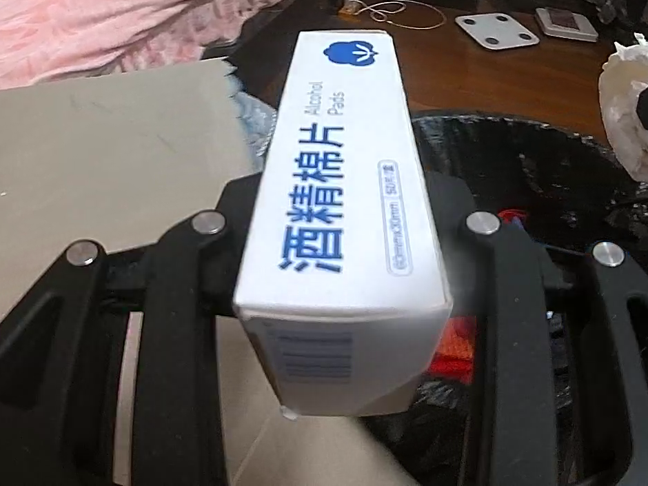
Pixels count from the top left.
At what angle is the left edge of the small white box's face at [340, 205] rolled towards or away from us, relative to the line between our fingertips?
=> 1° towards us
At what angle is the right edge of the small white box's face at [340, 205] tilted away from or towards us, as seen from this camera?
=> 1° away from us
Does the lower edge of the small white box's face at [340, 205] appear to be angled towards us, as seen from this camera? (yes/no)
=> yes
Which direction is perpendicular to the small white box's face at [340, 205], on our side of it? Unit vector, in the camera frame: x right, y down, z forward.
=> [-0.01, -0.57, -0.82]
